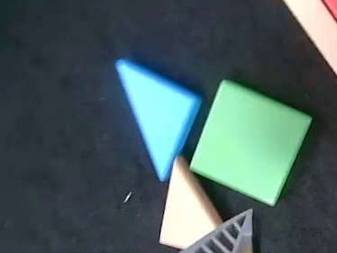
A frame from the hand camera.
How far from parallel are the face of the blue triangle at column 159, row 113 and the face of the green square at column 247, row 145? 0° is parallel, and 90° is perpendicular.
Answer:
1°
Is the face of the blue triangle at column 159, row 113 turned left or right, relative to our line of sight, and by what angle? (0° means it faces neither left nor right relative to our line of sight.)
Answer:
Left by 26°
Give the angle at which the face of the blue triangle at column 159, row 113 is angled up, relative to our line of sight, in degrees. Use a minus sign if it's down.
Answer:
-7
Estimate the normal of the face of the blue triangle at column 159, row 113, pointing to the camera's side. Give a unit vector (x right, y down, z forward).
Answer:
x=-0.42, y=0.13, z=-0.90
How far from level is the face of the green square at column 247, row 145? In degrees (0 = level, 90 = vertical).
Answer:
1°
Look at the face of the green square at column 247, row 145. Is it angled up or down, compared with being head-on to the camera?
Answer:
Down
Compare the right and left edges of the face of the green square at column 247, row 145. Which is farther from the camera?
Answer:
Left
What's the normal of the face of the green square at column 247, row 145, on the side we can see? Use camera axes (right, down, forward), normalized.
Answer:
x=-0.41, y=0.12, z=-0.91
